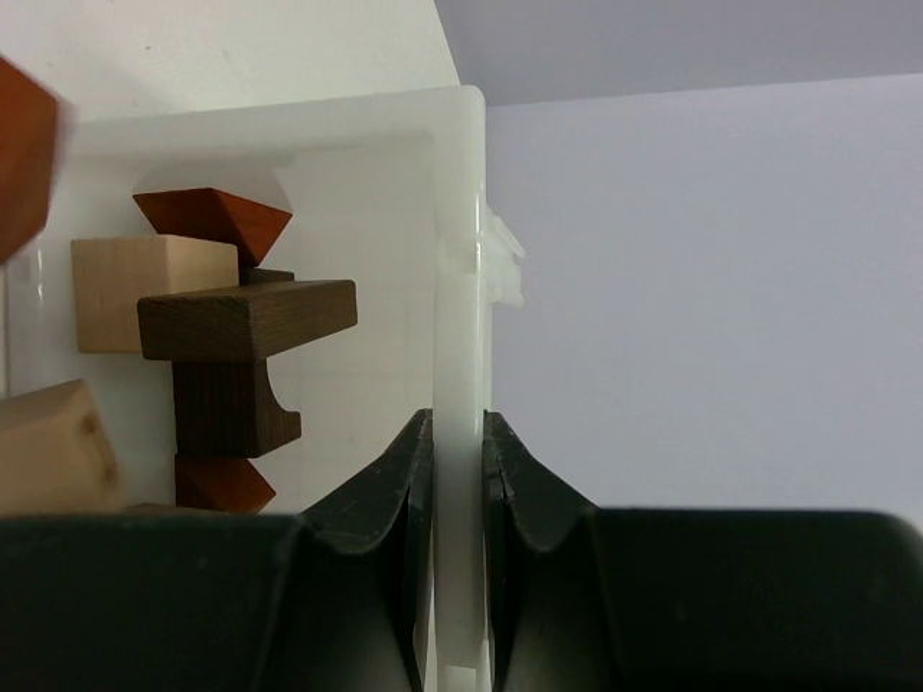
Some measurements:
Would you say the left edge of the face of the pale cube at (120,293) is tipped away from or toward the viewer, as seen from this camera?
away

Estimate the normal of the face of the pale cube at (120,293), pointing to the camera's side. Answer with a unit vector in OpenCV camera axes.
x=-0.08, y=0.19, z=-0.98

